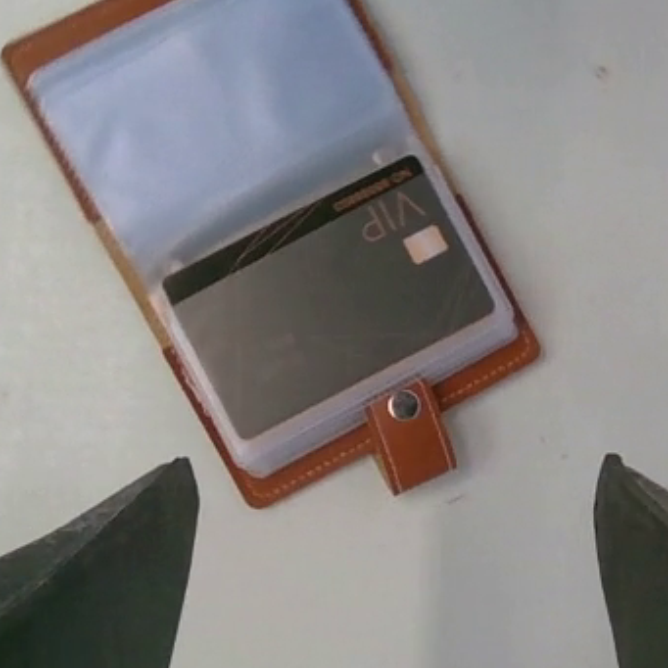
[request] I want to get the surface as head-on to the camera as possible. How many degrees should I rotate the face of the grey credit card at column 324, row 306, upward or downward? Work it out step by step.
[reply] Normal (right, down, forward): (-0.02, -0.09, -1.00)
Result: Turn it 7° down.
